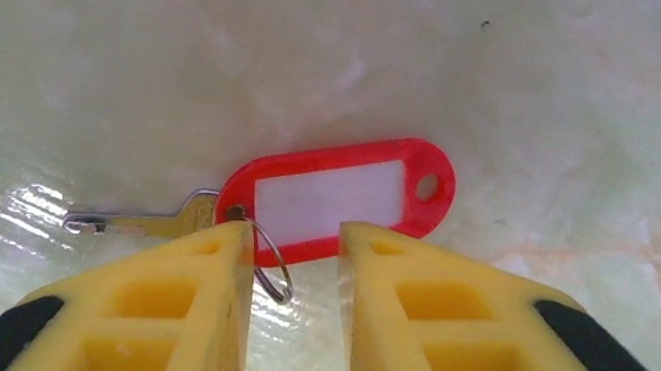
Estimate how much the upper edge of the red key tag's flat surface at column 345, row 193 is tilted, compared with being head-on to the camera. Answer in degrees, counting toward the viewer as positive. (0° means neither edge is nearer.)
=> 27
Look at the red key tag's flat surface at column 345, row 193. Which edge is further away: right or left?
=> the right edge
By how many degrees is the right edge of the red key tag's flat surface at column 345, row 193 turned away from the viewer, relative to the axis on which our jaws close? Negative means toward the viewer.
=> 12
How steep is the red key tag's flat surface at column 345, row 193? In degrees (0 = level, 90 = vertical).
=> 2°
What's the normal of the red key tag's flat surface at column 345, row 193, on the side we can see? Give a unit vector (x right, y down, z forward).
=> x=0.26, y=0.42, z=-0.87
